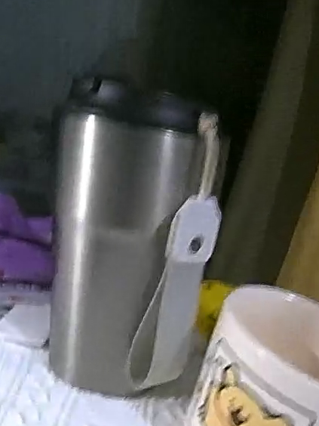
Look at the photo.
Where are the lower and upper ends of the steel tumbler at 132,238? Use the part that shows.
114,397 and 139,80
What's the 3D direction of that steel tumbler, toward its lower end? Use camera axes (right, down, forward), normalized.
(-0.12, 0.97, 0.21)
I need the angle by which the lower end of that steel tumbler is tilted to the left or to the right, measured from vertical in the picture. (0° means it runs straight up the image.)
5° left.
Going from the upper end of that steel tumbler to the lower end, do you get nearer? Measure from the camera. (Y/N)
N
